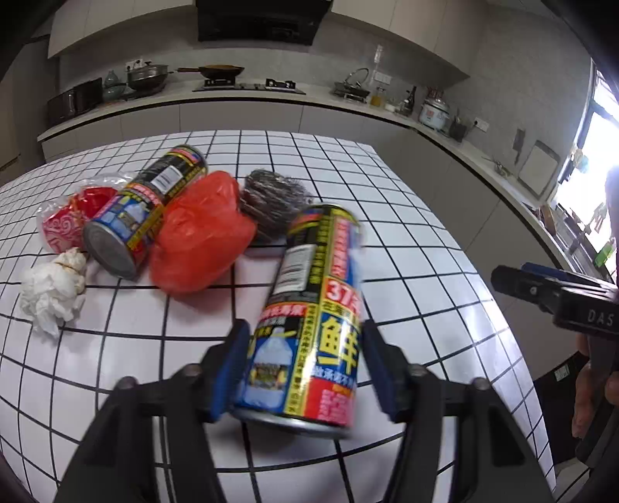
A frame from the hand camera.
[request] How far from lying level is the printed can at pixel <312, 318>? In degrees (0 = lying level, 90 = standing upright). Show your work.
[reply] Ends: upper <332, 204>; lower <288, 430>
Axis, lower to upper (right, down, forward): [0.17, -0.69, 0.71]
Up: [0.20, -0.70, -0.69]
Result: 2 degrees
